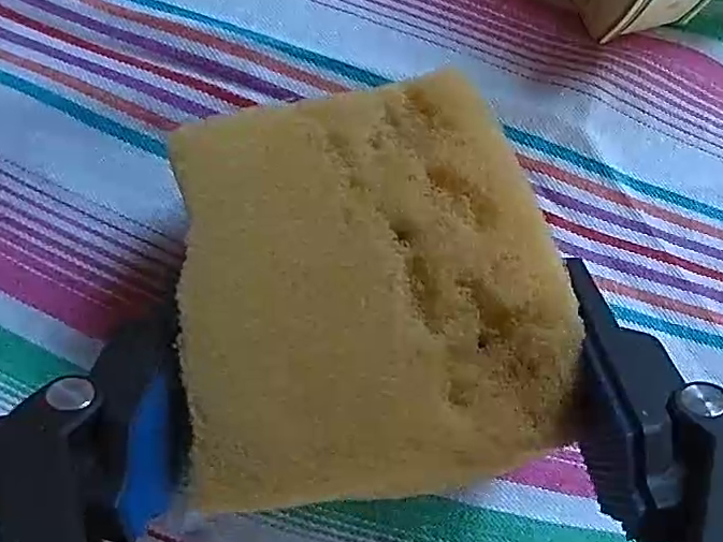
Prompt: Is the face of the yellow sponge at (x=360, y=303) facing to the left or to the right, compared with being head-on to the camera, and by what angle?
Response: to the right by 2 degrees

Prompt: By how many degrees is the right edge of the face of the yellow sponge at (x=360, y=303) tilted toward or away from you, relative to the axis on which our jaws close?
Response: away from me by 4 degrees

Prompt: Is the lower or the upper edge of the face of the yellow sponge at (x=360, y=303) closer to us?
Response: the lower edge

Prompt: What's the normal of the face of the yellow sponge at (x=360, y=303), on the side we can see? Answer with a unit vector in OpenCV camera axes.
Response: (0.04, -0.31, -0.95)

